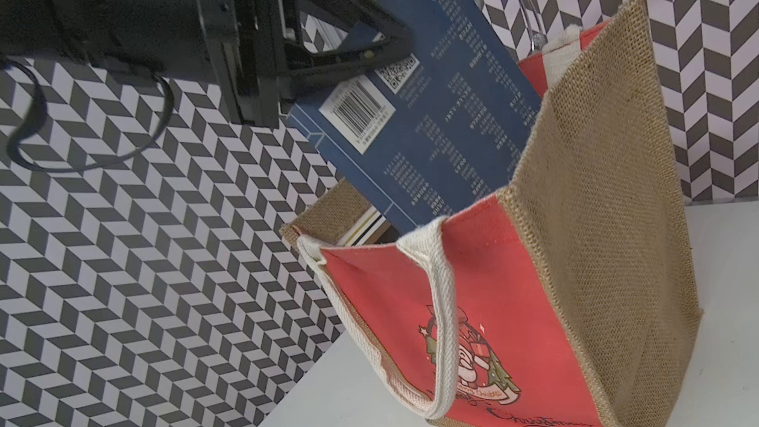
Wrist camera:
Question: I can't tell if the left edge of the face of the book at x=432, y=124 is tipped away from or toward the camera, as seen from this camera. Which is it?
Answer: Toward the camera

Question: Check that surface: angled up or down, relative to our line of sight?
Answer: Up

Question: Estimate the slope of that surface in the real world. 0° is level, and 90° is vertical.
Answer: 77 degrees

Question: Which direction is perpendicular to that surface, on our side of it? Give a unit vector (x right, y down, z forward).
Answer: [0.29, -0.16, -0.94]

